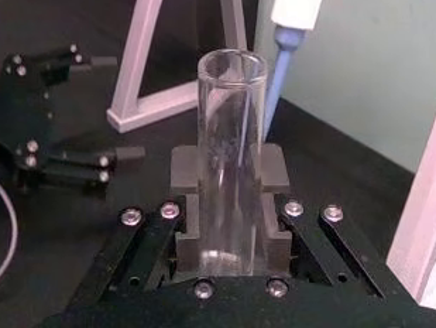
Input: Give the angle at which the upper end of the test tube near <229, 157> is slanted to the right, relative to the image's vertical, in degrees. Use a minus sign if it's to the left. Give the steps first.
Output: Ends: upper <230, 50>; lower <228, 276>
Result: 0
